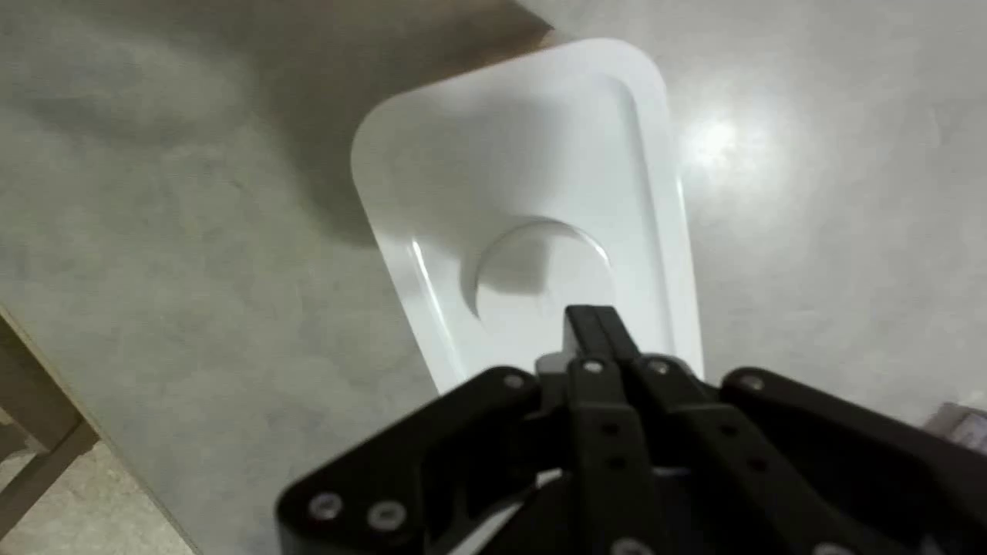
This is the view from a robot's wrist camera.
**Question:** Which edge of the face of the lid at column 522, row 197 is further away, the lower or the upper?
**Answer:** Lower.

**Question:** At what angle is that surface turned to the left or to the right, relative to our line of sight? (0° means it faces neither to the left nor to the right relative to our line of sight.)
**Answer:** 0°.

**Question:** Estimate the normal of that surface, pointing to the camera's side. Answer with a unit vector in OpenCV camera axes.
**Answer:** x=-0.05, y=0.39, z=-0.92

